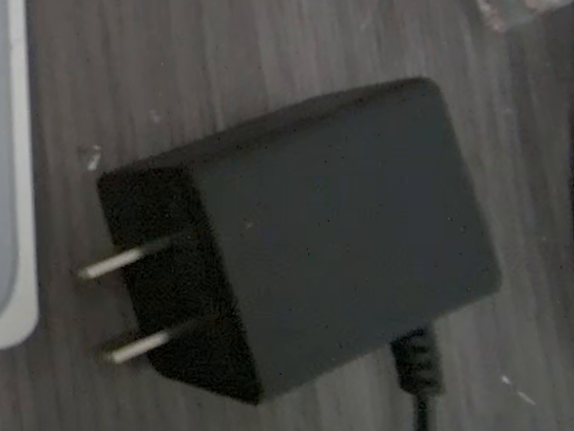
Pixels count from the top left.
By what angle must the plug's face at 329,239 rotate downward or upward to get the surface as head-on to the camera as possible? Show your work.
Normal (right, down, forward): (0.69, -0.03, -0.72)
Result: Turn it 1° down

